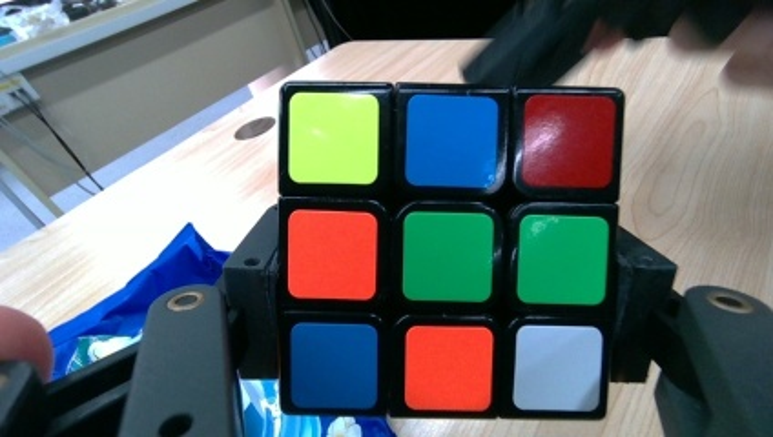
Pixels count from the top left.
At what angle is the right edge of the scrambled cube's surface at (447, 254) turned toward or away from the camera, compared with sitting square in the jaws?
Toward the camera by 2°.
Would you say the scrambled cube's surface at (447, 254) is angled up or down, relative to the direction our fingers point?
Up.
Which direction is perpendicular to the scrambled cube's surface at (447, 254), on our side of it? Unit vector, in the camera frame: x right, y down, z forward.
(-0.04, 0.06, -1.00)
